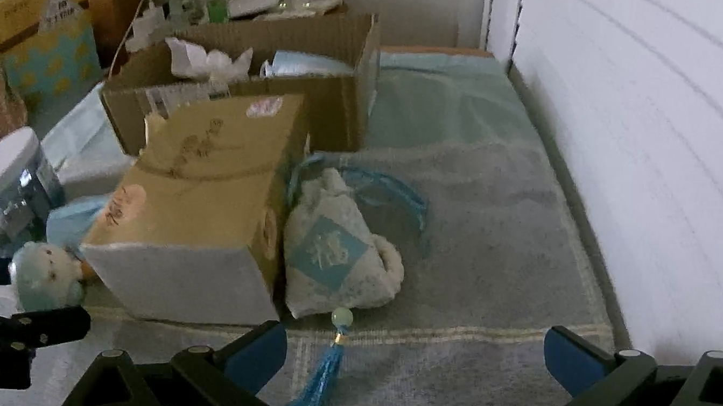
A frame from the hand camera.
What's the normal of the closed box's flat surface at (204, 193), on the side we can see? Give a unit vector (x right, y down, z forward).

(-0.03, -0.73, -0.68)

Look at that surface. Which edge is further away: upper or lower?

The upper edge

